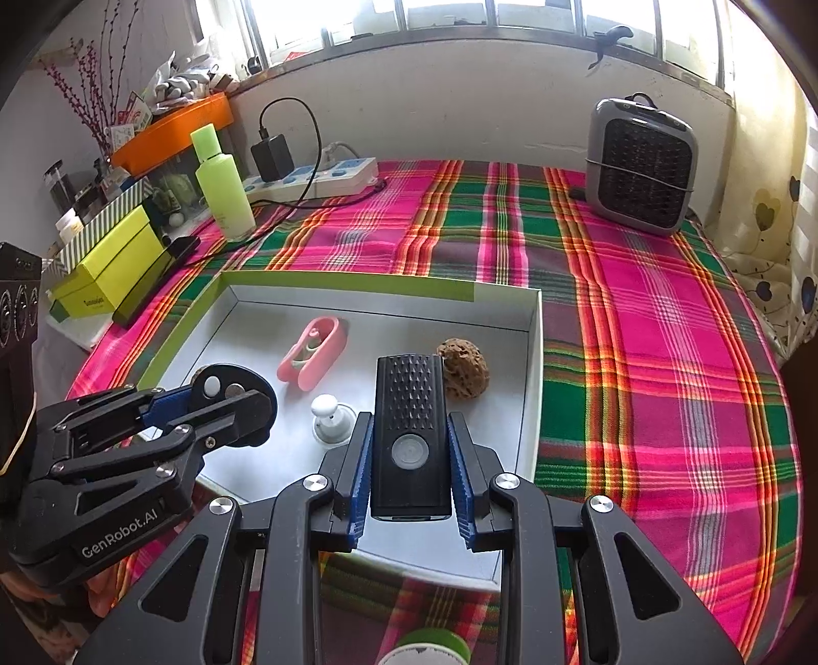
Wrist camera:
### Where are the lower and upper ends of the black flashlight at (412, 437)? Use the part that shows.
(411, 521) and (412, 354)

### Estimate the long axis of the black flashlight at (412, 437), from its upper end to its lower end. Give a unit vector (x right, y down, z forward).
x=-0.01, y=0.78, z=-0.63

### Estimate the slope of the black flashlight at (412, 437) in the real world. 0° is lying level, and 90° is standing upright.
2 deg

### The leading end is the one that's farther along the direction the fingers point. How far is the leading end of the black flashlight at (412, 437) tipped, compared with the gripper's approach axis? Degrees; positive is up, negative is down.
38

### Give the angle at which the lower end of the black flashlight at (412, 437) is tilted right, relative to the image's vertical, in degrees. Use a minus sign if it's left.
0

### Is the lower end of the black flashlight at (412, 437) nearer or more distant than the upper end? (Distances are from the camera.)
nearer

